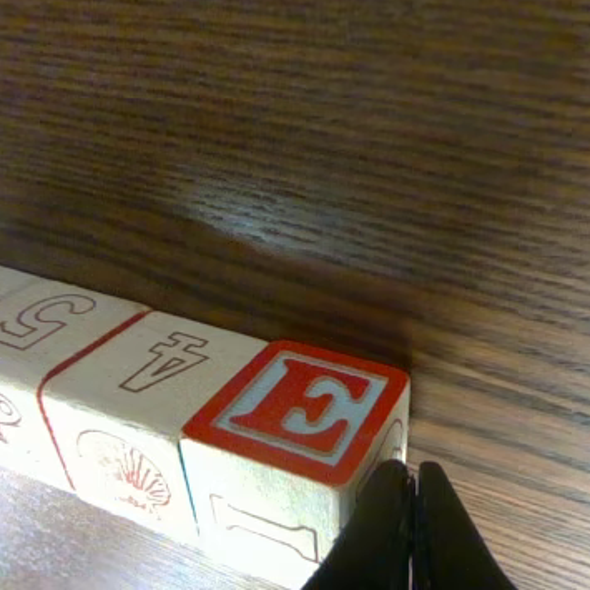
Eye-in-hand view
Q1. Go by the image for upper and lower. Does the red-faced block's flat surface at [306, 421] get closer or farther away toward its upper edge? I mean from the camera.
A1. farther away

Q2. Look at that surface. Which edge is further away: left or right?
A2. the left edge

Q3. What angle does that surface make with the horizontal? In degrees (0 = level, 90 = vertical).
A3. 85 deg

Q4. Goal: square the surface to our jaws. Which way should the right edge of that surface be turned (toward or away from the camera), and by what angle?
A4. turn it 1 deg toward the camera

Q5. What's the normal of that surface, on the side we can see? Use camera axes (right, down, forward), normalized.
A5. (-0.10, -0.83, -0.55)

